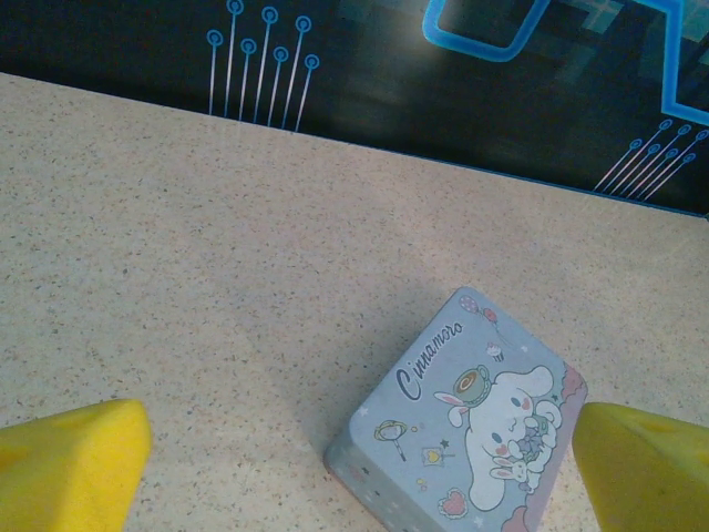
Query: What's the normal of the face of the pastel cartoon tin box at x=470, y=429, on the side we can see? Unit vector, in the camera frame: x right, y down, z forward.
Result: [0.30, -0.60, -0.75]
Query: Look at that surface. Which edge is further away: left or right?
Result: right
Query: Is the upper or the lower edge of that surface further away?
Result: upper
